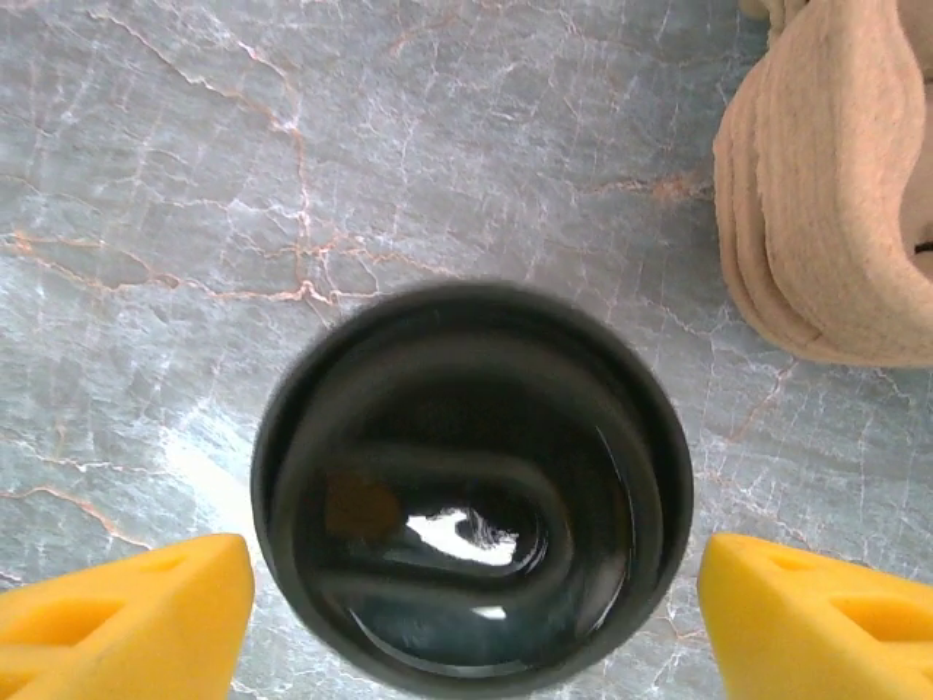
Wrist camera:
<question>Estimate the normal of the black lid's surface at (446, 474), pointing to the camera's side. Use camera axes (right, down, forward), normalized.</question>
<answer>[-0.03, 0.16, -0.99]</answer>
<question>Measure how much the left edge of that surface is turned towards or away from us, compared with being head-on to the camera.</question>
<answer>4 deg away</answer>
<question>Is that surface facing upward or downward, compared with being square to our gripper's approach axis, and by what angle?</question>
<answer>17 deg up</answer>
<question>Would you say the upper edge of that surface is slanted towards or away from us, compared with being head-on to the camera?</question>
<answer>towards</answer>
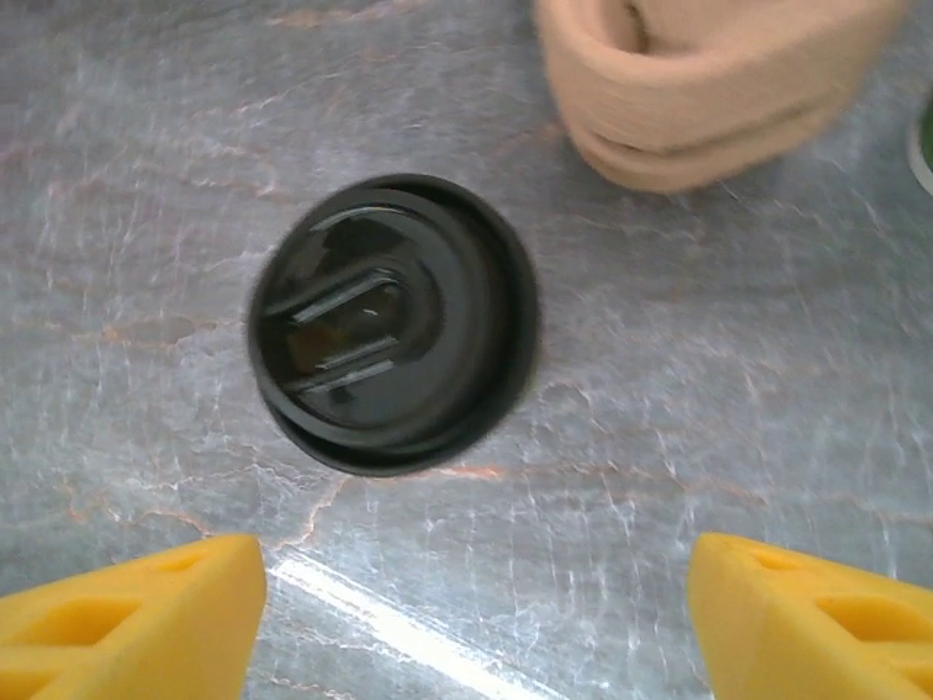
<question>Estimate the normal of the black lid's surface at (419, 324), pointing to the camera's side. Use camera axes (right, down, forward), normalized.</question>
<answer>[-0.28, -0.10, -0.95]</answer>
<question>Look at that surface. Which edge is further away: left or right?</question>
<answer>left</answer>
